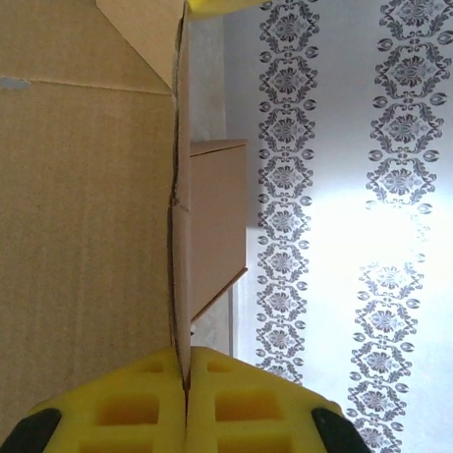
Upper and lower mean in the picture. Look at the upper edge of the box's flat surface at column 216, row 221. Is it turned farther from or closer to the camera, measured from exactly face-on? closer
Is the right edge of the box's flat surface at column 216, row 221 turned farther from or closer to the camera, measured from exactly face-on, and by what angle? farther by 67°
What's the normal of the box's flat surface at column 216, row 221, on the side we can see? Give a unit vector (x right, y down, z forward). [0.92, 0.10, -0.37]
